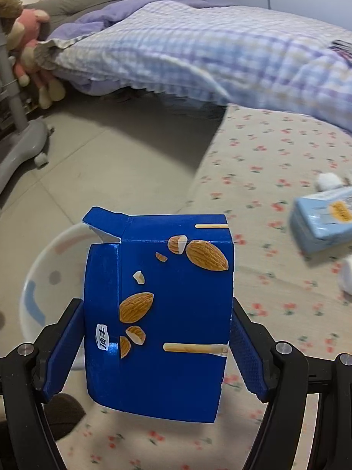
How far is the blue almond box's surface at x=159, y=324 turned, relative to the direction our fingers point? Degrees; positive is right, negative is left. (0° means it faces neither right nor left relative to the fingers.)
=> -13
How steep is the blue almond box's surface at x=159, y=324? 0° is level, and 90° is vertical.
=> 27°
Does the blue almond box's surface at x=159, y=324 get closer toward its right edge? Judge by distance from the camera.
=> yes
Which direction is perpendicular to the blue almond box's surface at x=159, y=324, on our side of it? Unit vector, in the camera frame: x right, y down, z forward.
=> [-0.13, -0.09, -0.99]
